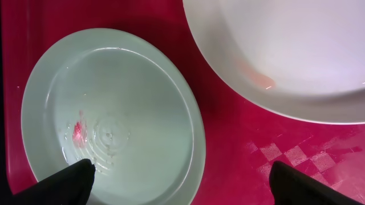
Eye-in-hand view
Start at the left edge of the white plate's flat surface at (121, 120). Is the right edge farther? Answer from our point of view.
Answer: No.
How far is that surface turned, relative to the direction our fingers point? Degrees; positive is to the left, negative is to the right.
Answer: 18
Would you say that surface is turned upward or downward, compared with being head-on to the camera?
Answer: Down.
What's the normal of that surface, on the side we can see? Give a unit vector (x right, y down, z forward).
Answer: x=-0.29, y=0.09, z=-0.95
